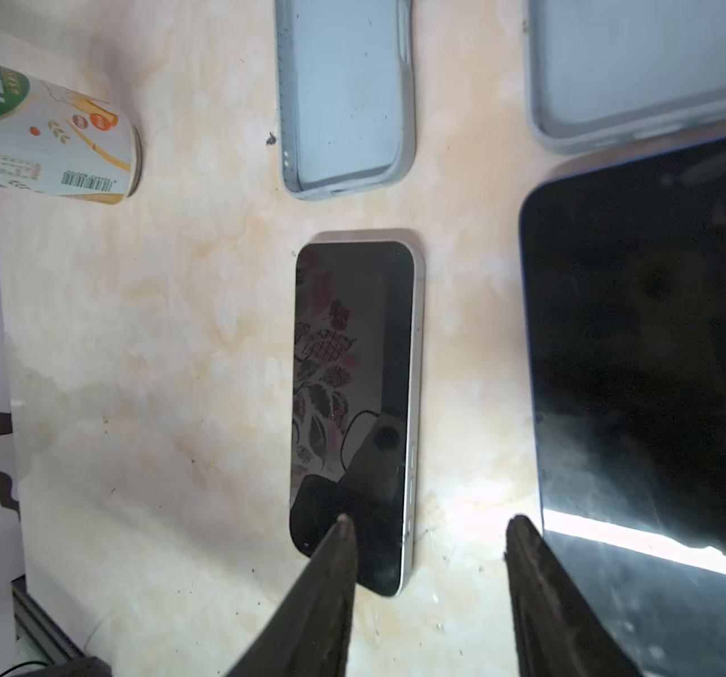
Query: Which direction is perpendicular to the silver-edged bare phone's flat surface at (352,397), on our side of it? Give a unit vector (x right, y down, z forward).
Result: [-0.65, 0.07, -0.75]
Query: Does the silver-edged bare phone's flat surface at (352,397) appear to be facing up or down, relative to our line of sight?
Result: down
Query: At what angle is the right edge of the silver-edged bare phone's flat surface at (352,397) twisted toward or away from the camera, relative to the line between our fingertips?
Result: 30 deg toward
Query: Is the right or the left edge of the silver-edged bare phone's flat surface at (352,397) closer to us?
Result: right
